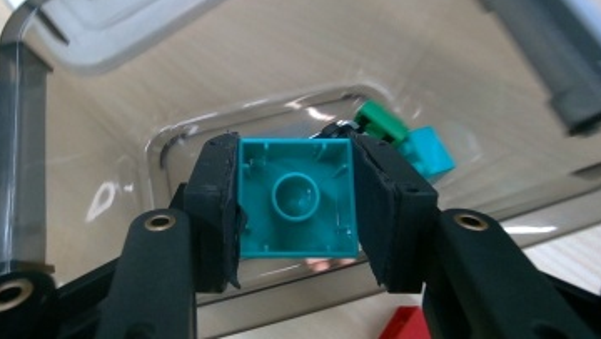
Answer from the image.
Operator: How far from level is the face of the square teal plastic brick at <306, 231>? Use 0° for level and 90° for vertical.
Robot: 8 deg
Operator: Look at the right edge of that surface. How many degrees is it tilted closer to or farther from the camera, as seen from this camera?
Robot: 5 deg farther from the camera
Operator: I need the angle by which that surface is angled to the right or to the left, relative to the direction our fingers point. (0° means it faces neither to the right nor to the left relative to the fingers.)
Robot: 3 deg to the left
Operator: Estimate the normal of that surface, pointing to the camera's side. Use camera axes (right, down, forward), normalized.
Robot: (0.07, -0.20, -0.98)
